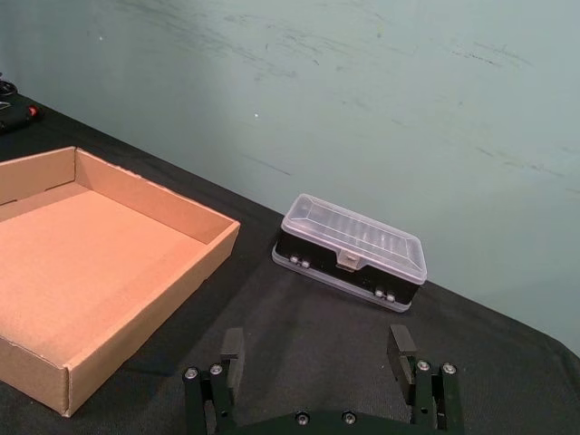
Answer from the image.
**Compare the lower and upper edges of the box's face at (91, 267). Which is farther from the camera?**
upper

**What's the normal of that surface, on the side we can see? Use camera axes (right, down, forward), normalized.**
(0.31, -0.84, -0.45)

